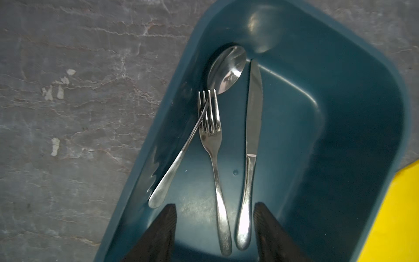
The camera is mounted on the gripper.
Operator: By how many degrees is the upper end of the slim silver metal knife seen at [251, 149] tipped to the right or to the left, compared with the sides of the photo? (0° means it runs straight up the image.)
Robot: 5° right.
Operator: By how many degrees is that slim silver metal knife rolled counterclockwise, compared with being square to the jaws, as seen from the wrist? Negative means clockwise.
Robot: -5
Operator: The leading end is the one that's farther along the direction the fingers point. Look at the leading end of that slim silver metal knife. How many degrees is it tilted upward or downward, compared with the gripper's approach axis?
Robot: 66° up.
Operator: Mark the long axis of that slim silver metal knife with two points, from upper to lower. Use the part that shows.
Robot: [258, 59] and [243, 250]
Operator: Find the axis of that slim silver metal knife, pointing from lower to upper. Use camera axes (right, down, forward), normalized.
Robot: x=0.07, y=-1.00, z=-0.06
